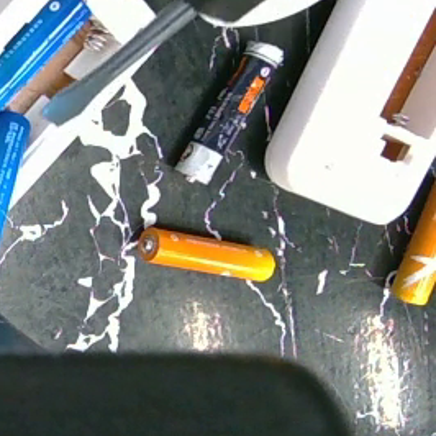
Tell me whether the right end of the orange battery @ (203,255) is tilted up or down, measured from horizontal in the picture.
down

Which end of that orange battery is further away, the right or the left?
the right end

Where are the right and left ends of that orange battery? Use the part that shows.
(274,269) and (138,242)

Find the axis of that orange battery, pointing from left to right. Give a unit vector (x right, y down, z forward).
x=0.76, y=0.16, z=0.63

